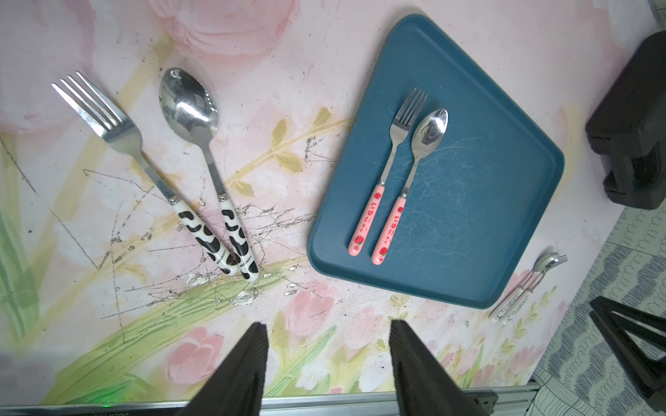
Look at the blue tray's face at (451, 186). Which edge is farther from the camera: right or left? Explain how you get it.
Normal (right, down, forward): x=0.36, y=0.29, z=-0.89
Result: right
